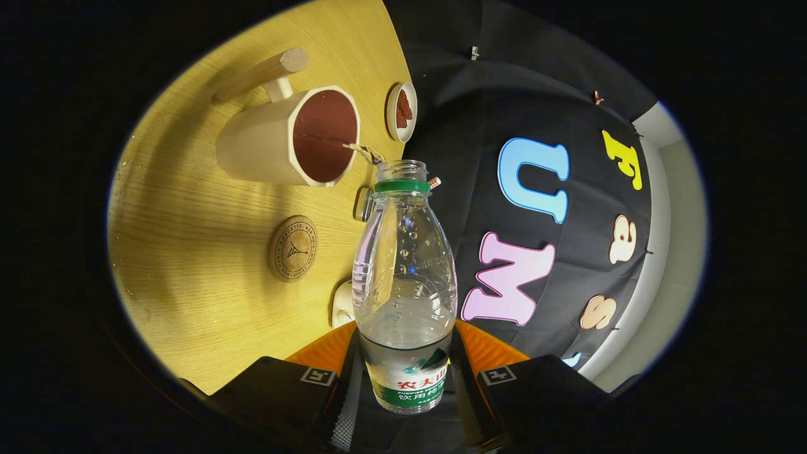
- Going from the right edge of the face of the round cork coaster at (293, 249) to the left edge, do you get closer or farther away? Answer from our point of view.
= Closer.
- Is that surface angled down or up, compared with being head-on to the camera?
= Down.
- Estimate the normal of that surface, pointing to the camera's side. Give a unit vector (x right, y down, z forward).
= (0.97, 0.12, -0.23)
